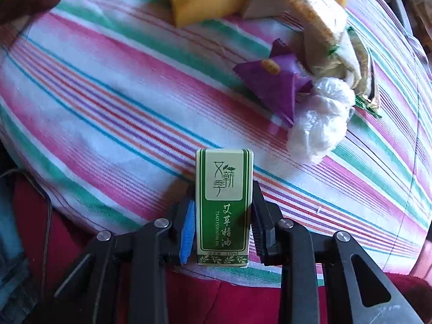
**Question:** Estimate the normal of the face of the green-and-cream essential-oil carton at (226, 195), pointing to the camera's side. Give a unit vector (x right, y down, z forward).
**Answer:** (-0.04, 0.01, -1.00)

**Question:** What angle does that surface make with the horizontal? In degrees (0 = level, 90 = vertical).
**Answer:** 12°

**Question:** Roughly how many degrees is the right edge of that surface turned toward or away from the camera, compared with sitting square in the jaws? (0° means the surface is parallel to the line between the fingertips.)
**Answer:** 1° toward

